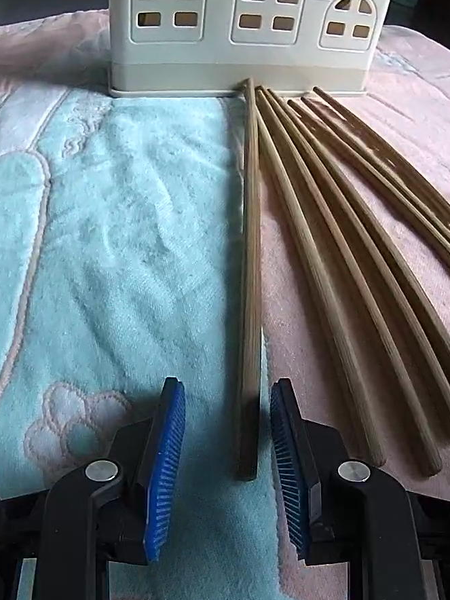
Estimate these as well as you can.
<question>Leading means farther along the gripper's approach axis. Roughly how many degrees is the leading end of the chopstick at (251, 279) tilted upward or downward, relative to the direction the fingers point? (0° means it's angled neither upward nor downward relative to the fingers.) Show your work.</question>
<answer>Ends: upper (251, 78); lower (247, 479)
Axis, lower to upper (right, down, forward): [0.05, -0.82, 0.57]
Fingers: [0.00, -0.30, 0.95]
Result: 38° up</answer>
